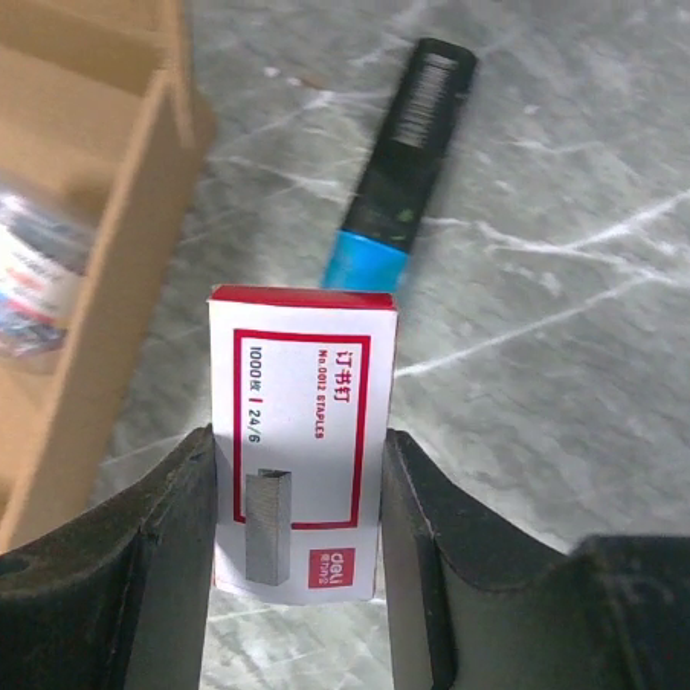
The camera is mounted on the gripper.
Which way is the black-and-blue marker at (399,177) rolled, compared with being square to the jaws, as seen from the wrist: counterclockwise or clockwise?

CW.

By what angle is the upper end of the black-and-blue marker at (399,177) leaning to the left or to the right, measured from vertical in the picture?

Right by 21 degrees.

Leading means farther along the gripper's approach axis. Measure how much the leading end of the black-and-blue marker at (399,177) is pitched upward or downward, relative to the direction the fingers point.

Up by 43 degrees.

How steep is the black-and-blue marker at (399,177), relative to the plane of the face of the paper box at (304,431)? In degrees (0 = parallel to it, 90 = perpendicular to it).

12 degrees.

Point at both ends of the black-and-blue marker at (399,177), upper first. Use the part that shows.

(450,43) and (352,299)

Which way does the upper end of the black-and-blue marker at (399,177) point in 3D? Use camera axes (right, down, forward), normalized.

[0.36, -0.93, -0.02]

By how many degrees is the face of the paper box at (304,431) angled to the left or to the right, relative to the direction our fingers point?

Right by 1 degree.

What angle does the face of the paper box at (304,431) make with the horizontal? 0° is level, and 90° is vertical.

18 degrees.

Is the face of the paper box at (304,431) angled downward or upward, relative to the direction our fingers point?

Up.

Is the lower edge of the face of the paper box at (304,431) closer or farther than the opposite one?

Farther.

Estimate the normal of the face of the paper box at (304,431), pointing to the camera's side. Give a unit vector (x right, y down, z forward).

[0.03, 0.26, -0.96]

